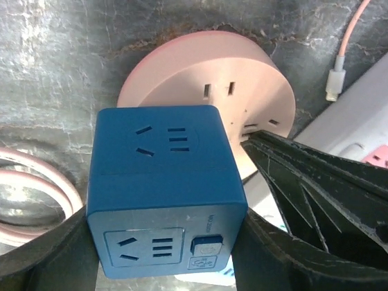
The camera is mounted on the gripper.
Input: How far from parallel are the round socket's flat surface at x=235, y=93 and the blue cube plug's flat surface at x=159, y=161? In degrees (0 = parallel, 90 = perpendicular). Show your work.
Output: Normal (right, down, forward): (0.25, 0.66, -0.71)
Other normal: (0.09, -0.72, -0.69)
Result: 88°.
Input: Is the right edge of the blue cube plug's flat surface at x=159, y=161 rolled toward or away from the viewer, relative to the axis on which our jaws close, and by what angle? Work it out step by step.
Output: Normal (right, down, forward): (0.09, -0.72, -0.69)
Line between the fingertips: (1.00, 0.00, 0.08)
Result: 2° away from the viewer.
